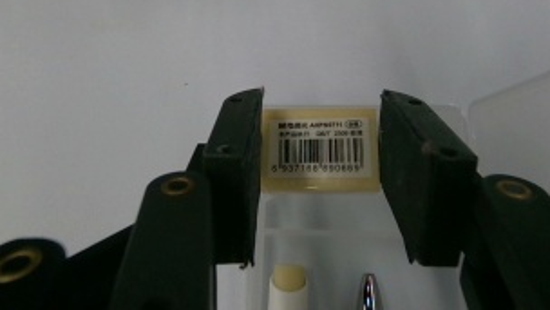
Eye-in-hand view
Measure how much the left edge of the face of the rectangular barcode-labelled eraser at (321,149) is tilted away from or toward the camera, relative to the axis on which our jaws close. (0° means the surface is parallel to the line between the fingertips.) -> Away from the camera by 1 deg.
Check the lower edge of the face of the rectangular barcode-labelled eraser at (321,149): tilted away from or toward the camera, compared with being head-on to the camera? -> Toward the camera.
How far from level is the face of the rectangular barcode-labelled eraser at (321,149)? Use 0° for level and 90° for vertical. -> 6 deg.
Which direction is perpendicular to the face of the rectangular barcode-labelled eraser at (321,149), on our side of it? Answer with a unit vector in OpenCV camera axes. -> x=-0.03, y=-0.13, z=-0.99
